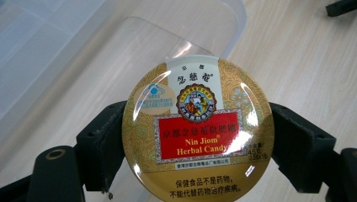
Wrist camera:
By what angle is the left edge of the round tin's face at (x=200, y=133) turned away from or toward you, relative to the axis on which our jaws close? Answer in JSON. {"direction": "toward", "degrees": 2}
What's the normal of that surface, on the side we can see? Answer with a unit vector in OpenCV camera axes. x=0.04, y=-0.09, z=-1.00
